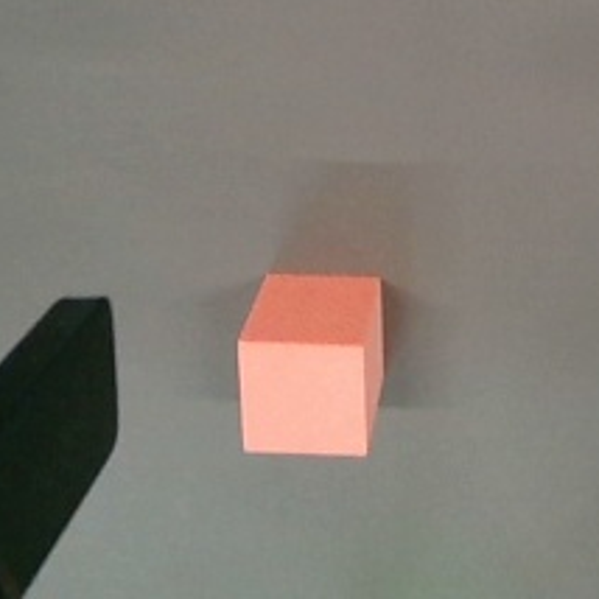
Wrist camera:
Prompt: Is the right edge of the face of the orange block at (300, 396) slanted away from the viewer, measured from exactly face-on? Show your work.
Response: Normal (right, down, forward): x=-0.19, y=0.53, z=-0.83
Result: No

